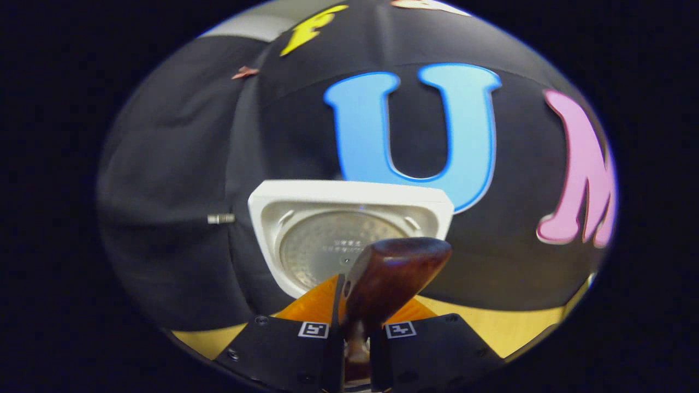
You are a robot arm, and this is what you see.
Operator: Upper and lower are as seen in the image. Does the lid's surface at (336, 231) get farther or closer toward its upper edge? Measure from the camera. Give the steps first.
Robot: Normal (right, down, forward): (-0.06, 0.34, -0.94)
Result: closer
